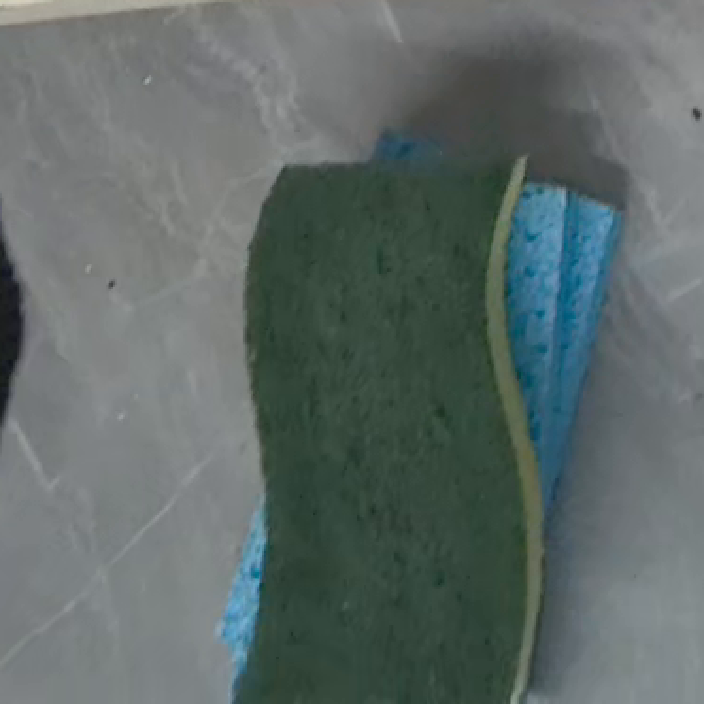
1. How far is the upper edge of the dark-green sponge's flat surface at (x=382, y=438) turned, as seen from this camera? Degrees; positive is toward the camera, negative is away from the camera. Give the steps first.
Normal (right, down, forward): x=-0.34, y=0.04, z=-0.94
Result: 5
